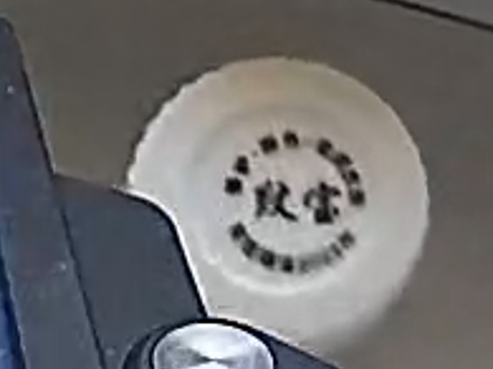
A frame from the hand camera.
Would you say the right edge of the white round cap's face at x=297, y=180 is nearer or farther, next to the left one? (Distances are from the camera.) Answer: Farther
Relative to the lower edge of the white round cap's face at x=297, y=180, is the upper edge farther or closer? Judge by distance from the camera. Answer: Farther
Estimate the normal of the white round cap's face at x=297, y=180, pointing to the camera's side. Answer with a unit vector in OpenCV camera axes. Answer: [0.16, -0.31, -0.94]
